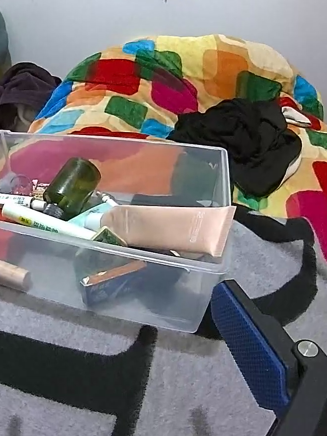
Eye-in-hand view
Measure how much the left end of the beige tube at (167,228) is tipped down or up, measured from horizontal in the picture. up by 5 degrees
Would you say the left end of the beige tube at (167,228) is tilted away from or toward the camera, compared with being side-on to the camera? away
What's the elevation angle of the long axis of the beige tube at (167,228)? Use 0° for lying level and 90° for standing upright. 24 degrees
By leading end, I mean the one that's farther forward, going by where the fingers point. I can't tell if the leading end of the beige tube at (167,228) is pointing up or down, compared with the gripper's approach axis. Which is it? down
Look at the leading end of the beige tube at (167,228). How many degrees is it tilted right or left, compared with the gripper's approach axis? left by 33 degrees
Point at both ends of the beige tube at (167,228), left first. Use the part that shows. (101,222) and (233,234)
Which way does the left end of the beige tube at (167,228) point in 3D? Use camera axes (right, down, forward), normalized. (-0.73, -0.04, 0.68)
